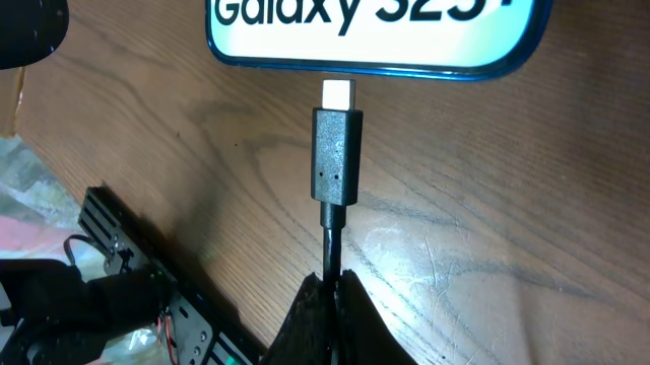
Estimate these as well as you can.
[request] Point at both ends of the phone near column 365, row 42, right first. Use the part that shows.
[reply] column 540, row 47 and column 207, row 38
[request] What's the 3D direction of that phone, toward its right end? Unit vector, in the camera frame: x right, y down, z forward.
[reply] (0.87, 0.21, -0.44)
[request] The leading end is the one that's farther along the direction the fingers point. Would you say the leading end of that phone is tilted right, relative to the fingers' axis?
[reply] no
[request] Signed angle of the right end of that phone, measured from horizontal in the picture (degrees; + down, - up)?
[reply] 2
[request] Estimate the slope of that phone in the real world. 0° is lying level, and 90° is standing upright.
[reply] 3°
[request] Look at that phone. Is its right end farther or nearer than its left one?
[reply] nearer
